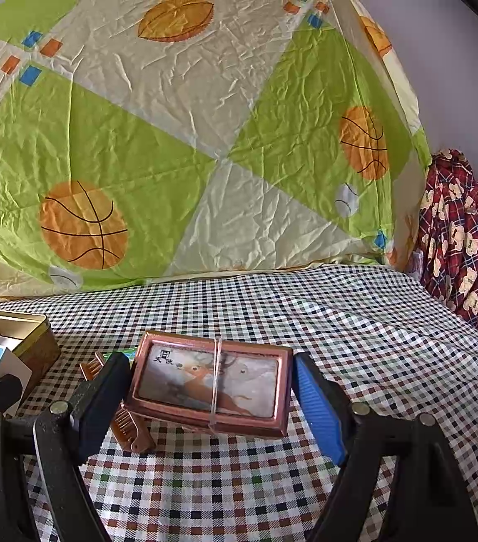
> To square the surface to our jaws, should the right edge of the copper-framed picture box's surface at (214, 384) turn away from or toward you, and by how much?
turn it away from me by 6°
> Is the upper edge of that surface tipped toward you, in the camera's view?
no
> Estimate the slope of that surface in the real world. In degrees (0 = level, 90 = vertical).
28°
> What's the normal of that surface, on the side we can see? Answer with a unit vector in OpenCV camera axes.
(-0.01, -0.66, -0.75)
